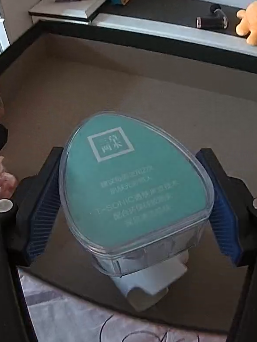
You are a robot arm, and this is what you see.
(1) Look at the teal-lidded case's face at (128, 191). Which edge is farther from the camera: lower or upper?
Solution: Upper
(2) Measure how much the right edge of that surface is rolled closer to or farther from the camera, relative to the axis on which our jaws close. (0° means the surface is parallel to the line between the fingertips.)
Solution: 3 degrees closer
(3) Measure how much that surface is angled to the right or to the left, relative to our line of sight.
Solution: 3 degrees left
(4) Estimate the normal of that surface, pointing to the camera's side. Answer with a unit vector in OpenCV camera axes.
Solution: [-0.05, -0.59, -0.81]
